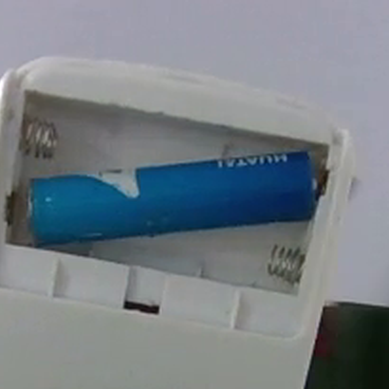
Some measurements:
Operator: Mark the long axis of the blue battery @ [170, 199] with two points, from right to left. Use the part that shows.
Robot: [317, 183] and [28, 216]
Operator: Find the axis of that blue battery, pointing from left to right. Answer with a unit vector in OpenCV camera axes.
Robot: (0.98, -0.10, 0.17)
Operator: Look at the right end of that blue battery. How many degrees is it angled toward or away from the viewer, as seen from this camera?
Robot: 8° away
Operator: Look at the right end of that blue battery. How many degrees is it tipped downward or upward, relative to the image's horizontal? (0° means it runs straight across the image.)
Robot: 7° up
